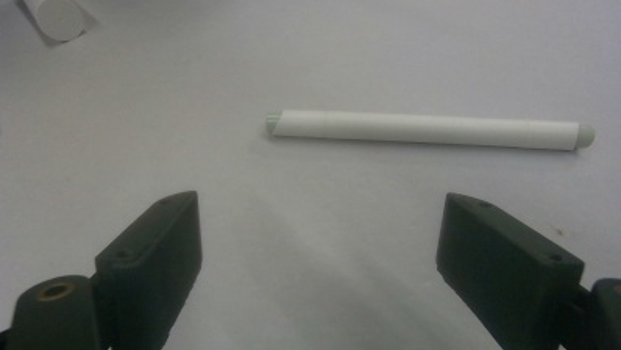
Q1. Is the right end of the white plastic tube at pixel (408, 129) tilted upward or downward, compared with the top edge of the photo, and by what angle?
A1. down by 3°

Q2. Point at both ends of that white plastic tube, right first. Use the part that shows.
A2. (593, 138) and (267, 121)

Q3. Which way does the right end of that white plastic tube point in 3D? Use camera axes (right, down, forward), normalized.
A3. [1.00, 0.07, -0.05]

